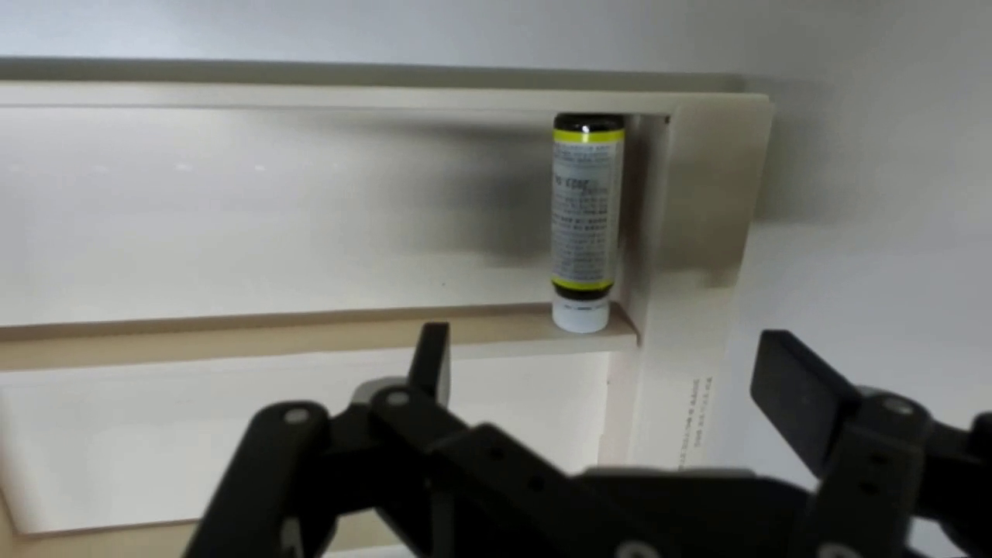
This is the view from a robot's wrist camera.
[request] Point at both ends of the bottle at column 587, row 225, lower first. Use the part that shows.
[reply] column 579, row 333 and column 595, row 113
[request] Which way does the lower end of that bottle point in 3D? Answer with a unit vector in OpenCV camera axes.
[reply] (0.00, 0.91, 0.42)
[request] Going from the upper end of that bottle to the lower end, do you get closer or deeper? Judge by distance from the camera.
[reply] deeper
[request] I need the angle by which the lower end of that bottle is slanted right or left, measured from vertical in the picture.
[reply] 4 degrees left
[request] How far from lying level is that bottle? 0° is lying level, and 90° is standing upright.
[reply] 3 degrees
